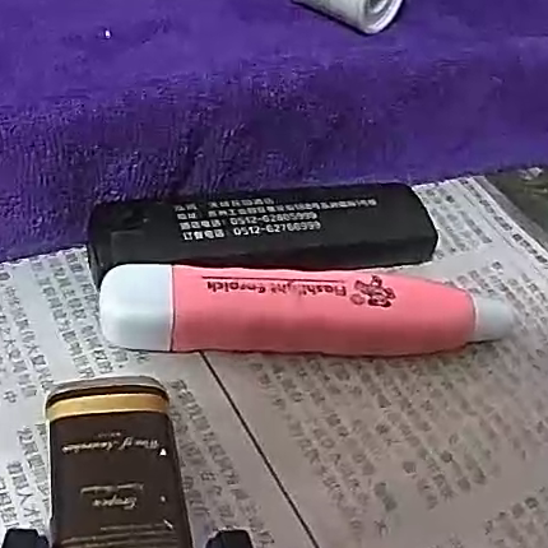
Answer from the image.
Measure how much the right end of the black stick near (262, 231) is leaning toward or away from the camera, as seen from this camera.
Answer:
20° away
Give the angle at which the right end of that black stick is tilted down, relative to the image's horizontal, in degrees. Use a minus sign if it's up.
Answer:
-3
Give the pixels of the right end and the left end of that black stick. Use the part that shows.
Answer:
(437, 224) and (86, 242)
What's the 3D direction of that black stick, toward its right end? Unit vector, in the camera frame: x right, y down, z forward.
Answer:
(0.94, -0.06, 0.34)
